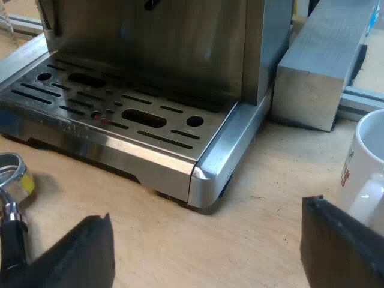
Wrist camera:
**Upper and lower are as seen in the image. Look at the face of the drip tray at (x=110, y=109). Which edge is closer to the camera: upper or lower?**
lower

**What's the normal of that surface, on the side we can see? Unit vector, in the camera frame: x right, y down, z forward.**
[-0.06, -0.72, -0.69]

